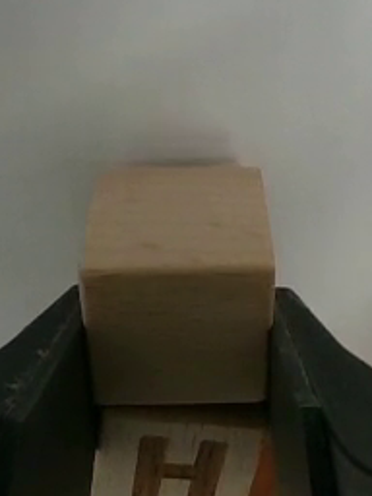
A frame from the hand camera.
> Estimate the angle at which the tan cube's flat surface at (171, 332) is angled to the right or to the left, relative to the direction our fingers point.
0 degrees
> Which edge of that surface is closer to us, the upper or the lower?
The upper edge
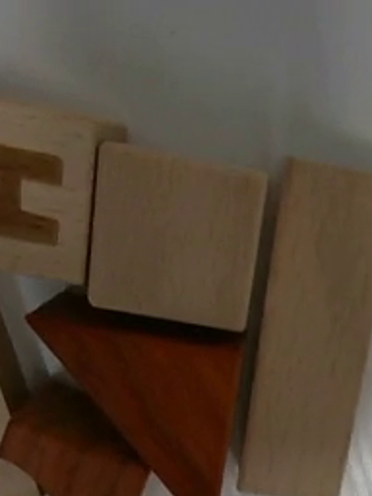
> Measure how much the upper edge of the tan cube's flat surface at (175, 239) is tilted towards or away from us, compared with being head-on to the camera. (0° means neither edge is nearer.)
Towards us by 6 degrees
